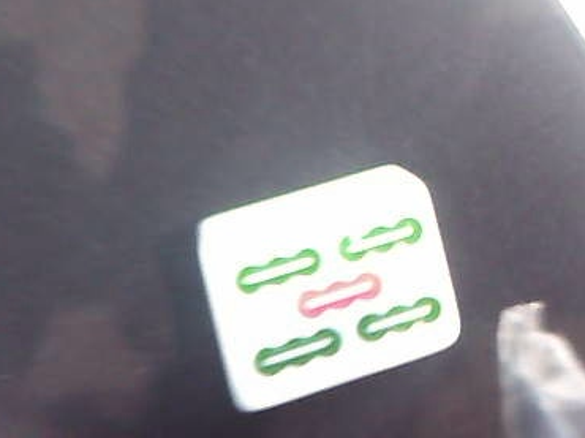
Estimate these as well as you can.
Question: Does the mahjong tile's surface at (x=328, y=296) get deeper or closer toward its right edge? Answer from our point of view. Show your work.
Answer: Normal (right, down, forward): (0.15, 0.23, -0.96)
Result: deeper

